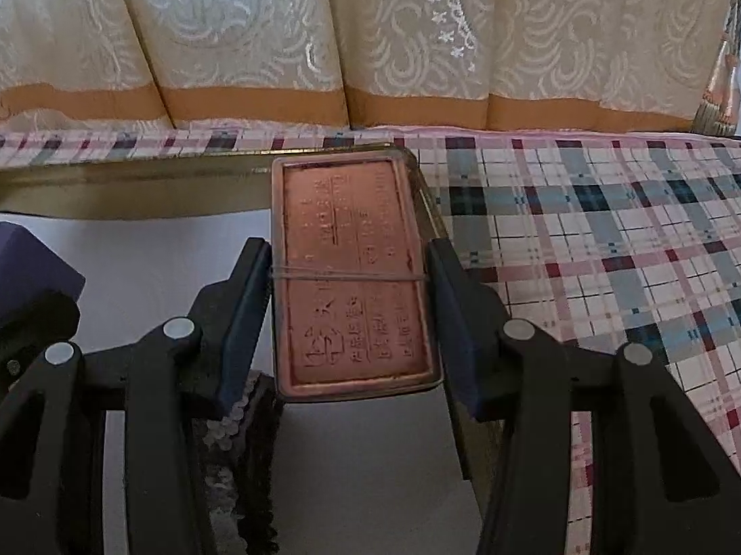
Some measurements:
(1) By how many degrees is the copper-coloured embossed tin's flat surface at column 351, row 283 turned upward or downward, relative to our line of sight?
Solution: 19° up
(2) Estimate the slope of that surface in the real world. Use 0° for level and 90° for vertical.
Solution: 17°
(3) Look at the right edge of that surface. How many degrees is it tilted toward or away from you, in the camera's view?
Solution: 0°
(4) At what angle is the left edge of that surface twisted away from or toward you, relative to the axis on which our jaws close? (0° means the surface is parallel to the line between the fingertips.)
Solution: 1° away
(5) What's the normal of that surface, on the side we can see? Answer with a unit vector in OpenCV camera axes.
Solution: x=0.04, y=-0.35, z=-0.94
